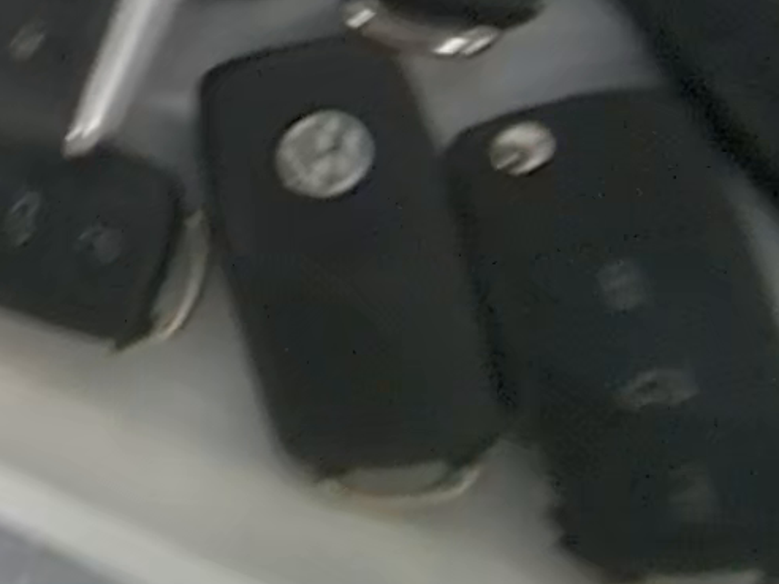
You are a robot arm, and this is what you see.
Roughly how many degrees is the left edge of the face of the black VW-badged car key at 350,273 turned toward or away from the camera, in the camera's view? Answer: toward by 7°
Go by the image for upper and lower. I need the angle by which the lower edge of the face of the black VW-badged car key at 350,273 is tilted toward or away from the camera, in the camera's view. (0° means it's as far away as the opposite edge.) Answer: toward by 2°
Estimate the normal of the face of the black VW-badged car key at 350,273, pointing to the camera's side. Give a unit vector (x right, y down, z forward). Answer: (0.14, -0.02, -0.99)
